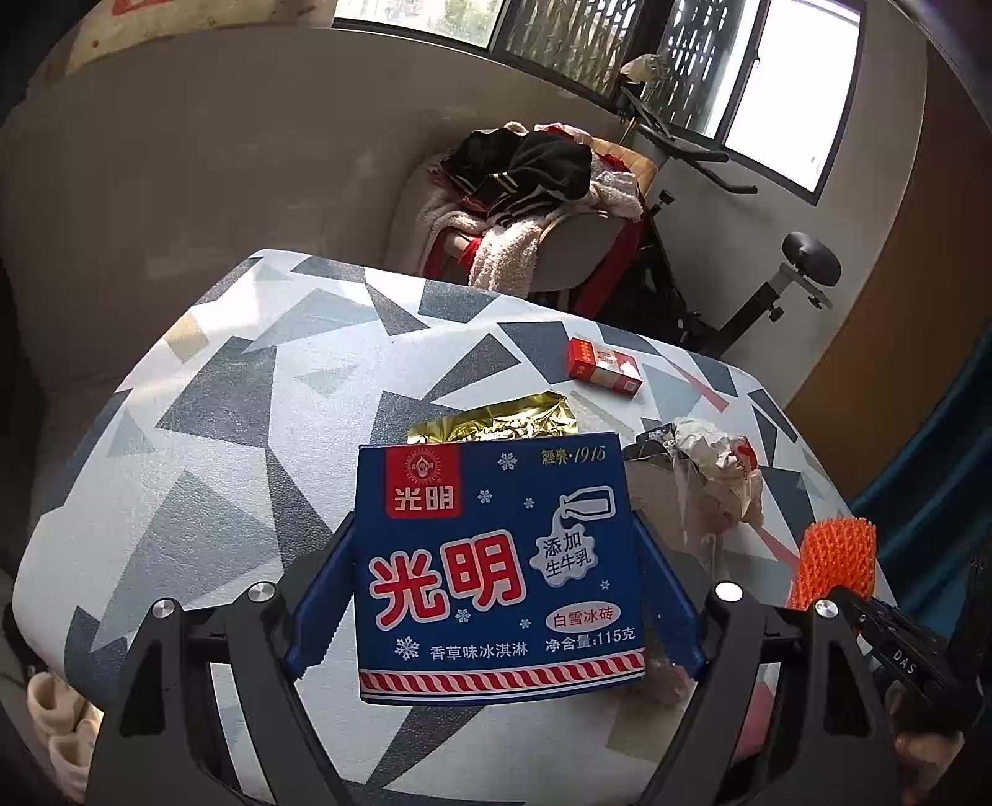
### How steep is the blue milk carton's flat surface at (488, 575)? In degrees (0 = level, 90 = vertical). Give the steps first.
Normal (right, down, forward): x=0.01, y=-0.43, z=-0.90
Up: x=0.26, y=-0.73, z=-0.63
Result: 28 deg

